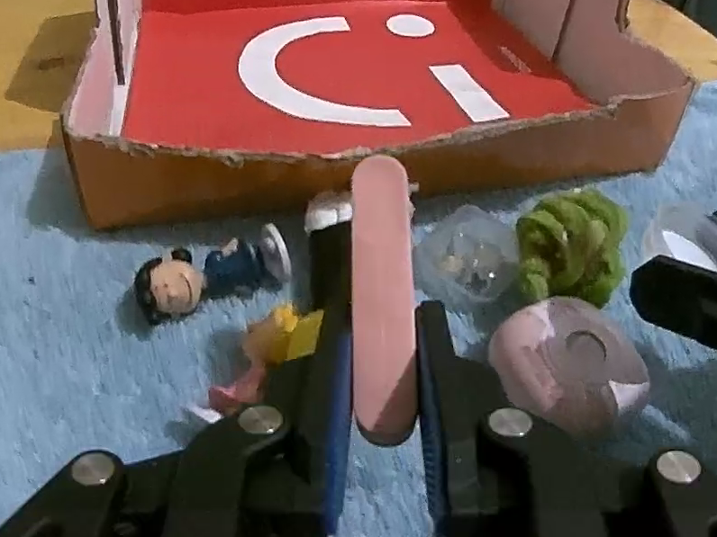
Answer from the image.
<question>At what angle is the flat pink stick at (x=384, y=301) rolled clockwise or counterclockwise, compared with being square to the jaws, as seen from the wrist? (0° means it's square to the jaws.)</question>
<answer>counterclockwise by 1°</answer>
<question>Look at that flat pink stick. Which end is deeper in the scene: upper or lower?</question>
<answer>the upper end</answer>
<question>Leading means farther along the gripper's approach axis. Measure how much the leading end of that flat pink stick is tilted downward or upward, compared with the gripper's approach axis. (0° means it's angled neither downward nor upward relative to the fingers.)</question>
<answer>upward by 48°</answer>
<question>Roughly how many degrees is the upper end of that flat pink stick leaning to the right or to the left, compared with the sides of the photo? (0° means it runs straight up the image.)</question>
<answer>to the left by 1°</answer>
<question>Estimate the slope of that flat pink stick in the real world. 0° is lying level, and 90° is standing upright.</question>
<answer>22°</answer>
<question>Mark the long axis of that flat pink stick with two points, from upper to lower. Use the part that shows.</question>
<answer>(x=382, y=155) and (x=386, y=446)</answer>
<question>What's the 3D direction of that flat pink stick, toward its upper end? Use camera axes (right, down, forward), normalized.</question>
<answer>[0.00, -0.95, 0.30]</answer>
